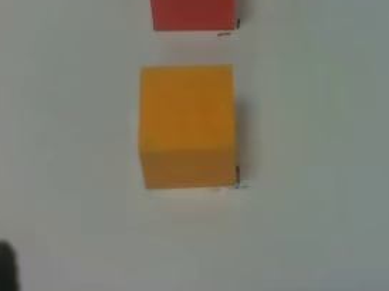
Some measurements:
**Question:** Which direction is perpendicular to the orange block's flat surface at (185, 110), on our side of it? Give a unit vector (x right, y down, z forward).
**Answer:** x=-0.02, y=-0.45, z=-0.89

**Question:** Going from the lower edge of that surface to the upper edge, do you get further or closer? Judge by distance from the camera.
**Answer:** further

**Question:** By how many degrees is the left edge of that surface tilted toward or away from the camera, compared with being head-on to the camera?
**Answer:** away from the camera by 2 deg

